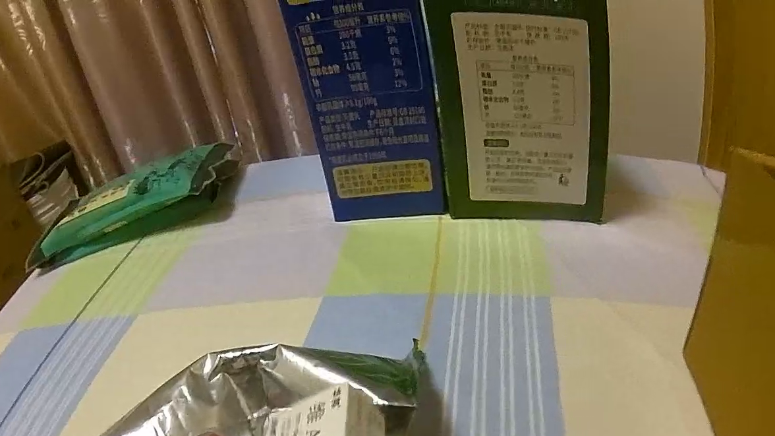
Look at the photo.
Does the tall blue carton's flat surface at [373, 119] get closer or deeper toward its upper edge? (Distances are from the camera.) Closer
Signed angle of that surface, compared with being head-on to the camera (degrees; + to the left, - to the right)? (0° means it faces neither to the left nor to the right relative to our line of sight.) 3
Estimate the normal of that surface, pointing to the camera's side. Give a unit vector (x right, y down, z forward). x=-0.03, y=0.45, z=-0.89
